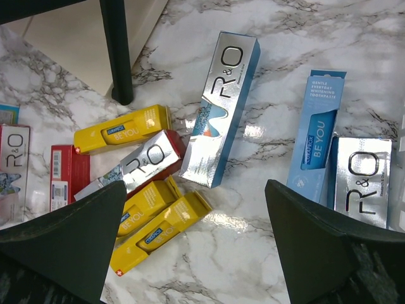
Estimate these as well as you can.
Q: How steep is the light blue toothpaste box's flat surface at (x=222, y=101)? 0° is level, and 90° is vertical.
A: 0 degrees.
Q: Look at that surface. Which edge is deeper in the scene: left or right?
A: Left.
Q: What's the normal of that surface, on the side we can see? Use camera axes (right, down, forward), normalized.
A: [-0.36, -0.02, -0.93]
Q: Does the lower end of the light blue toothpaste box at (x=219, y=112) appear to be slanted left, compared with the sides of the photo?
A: Yes.
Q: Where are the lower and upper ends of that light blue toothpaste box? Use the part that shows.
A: (x=198, y=183) and (x=243, y=33)
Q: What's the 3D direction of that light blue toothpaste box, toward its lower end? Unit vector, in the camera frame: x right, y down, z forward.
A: [-0.29, 0.95, 0.09]
